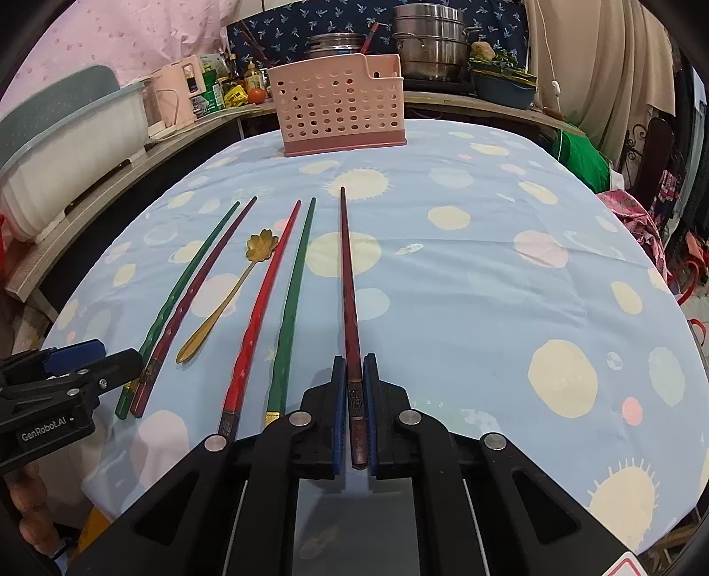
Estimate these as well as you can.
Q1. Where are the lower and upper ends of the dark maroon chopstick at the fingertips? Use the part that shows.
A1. [361, 469] and [342, 187]

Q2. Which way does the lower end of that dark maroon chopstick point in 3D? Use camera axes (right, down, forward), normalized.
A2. [0.06, 0.68, -0.73]

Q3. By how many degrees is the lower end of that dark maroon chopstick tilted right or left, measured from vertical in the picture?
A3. 4° right

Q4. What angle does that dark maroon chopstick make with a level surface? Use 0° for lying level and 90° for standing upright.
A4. 3°

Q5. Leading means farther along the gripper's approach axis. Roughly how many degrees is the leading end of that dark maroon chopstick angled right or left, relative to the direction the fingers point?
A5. 4° left

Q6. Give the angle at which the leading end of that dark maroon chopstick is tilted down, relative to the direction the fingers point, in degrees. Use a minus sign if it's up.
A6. -30

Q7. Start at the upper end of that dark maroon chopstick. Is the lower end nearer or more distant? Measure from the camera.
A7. nearer

